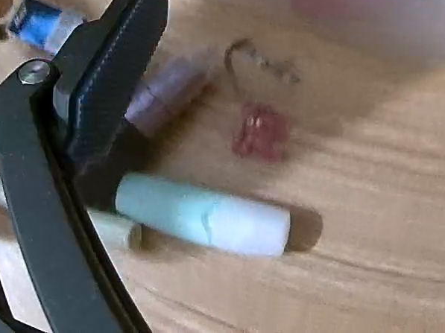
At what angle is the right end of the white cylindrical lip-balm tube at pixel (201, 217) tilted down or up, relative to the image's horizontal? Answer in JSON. {"direction": "down", "degrees": 16}
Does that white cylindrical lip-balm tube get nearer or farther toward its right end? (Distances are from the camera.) Nearer.
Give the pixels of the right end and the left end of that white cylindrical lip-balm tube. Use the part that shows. (288, 237) and (117, 188)
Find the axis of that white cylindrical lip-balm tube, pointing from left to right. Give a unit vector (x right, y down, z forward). [0.94, 0.23, -0.24]
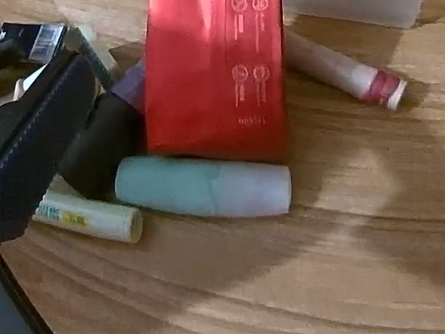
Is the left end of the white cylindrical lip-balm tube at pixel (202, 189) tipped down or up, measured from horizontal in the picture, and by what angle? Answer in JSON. {"direction": "up", "degrees": 3}
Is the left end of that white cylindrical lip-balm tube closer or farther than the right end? Farther.
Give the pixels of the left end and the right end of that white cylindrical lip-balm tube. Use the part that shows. (115, 181) and (290, 189)
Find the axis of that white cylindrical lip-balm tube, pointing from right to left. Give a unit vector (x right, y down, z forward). [-0.98, -0.01, 0.17]
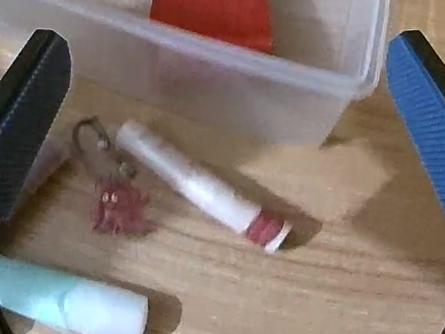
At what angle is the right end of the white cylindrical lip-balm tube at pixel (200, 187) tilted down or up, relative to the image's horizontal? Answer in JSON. {"direction": "down", "degrees": 36}
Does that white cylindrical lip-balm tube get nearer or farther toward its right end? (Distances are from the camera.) Nearer.
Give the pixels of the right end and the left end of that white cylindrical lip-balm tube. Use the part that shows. (283, 242) and (121, 126)
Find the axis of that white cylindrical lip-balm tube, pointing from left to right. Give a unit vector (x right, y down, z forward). [0.77, 0.55, -0.31]
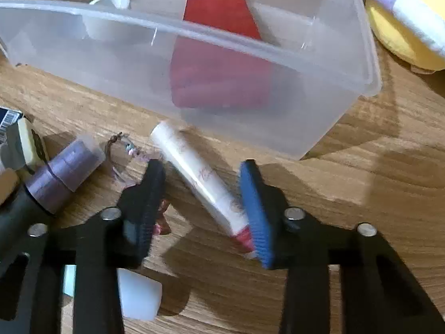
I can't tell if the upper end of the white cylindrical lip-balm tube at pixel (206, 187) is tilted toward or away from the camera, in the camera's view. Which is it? Away.
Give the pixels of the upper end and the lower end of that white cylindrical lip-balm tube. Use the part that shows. (158, 123) and (256, 248)
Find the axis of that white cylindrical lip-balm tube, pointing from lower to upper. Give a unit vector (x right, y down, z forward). [-0.62, -0.76, 0.21]
